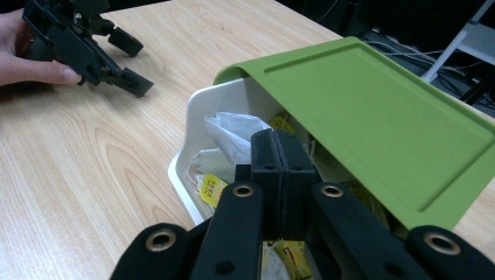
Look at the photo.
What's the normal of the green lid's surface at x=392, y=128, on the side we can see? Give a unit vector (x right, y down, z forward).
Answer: (0.16, -0.67, -0.72)
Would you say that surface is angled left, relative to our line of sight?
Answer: no
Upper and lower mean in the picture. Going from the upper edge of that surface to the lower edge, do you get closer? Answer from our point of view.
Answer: yes
